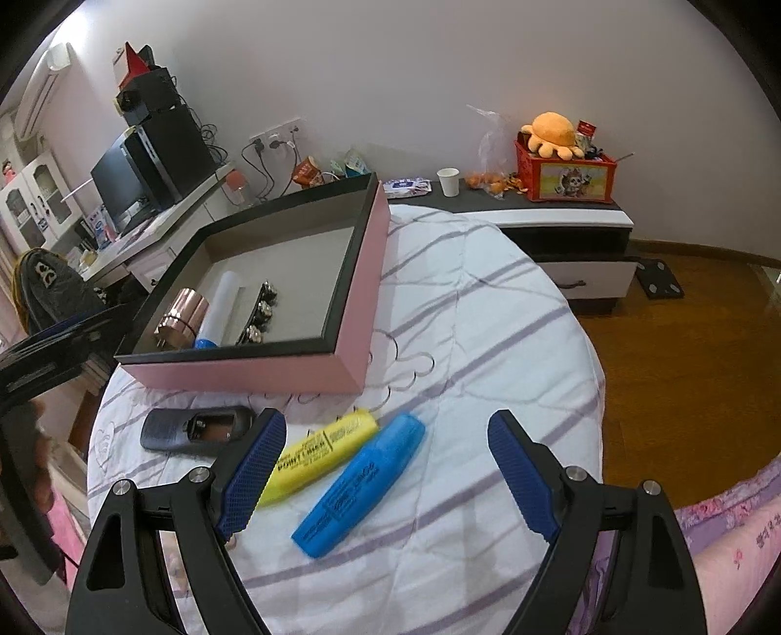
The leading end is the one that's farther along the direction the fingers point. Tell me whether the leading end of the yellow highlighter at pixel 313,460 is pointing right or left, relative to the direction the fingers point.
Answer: right
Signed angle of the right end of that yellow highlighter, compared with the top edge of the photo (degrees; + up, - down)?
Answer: 36
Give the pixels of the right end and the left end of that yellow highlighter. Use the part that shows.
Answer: 372,416 and 253,501
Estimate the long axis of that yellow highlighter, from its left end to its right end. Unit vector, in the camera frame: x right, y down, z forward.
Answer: (0.78, -0.57, 0.27)
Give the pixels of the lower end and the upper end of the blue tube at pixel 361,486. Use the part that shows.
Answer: 303,551 and 415,417
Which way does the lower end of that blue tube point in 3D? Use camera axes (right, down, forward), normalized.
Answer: (-0.60, 0.69, -0.40)
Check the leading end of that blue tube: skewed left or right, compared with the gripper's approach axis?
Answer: right
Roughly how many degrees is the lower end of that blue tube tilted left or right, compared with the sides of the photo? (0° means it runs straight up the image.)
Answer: left by 40°
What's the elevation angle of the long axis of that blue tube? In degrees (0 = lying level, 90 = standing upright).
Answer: 1°
